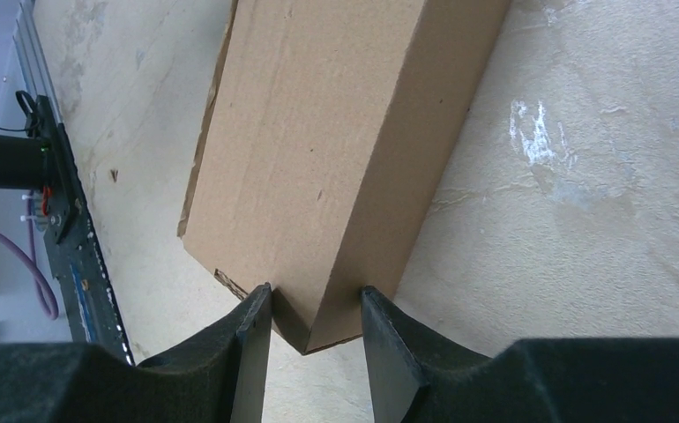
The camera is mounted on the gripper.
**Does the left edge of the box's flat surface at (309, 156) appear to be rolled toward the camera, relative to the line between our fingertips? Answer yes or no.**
No.

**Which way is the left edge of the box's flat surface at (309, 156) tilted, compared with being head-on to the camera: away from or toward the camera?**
Away.

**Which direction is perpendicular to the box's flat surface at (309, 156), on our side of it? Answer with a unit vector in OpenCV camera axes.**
(-0.60, -0.04, -0.80)

